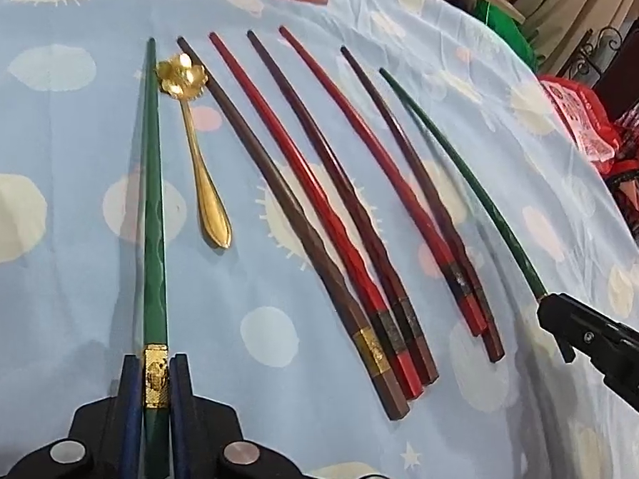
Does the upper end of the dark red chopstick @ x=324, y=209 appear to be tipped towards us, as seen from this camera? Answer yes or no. No
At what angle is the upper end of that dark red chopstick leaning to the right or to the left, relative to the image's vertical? To the left by 29 degrees
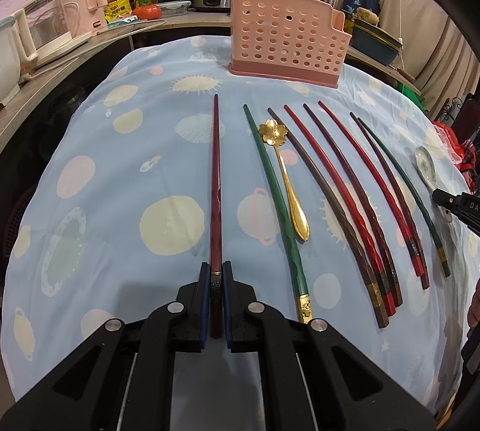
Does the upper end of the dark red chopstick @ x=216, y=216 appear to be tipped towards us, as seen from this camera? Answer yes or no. No
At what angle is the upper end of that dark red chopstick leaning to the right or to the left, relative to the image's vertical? 0 degrees
